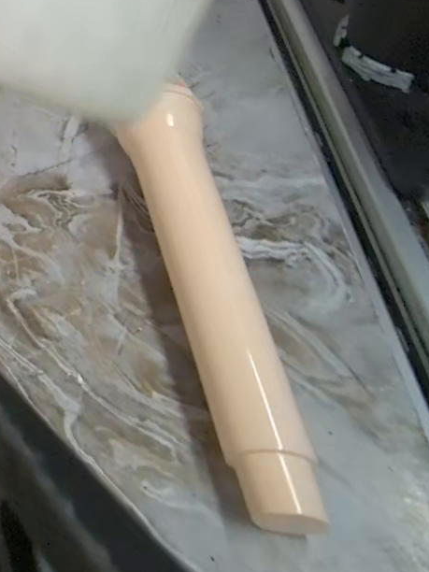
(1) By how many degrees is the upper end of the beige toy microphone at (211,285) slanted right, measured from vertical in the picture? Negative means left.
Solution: -19
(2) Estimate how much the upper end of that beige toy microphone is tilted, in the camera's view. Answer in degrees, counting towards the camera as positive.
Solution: -33
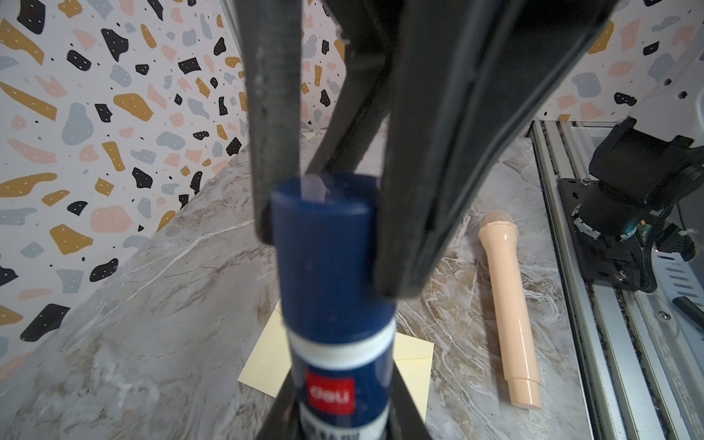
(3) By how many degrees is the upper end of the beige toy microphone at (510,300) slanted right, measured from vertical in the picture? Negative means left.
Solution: -8
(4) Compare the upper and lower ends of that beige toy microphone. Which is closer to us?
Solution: lower
